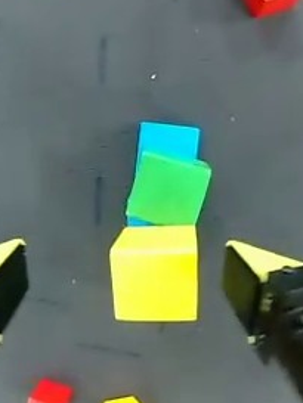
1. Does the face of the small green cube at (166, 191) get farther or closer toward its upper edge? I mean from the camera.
closer
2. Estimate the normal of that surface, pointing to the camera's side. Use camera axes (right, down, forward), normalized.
(-0.11, 0.22, -0.97)
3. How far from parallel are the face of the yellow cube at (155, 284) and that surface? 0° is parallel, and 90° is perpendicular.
1 degree
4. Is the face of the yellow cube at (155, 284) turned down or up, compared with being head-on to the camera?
down
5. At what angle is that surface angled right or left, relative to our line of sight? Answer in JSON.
{"direction": "left", "degrees": 5}
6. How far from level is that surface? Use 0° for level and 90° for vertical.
1 degree
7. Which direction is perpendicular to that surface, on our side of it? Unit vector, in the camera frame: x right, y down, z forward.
(-0.09, 0.23, -0.97)
